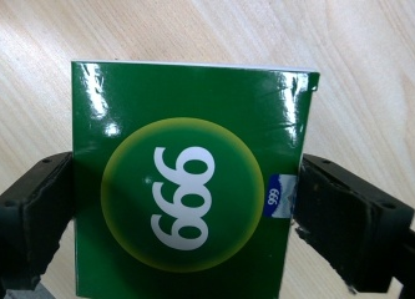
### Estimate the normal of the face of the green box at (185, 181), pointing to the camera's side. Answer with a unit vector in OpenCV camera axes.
x=0.11, y=0.22, z=-0.97

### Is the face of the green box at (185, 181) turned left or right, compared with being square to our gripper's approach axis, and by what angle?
4 deg left.

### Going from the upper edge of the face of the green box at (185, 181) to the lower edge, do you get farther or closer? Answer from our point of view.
Farther.

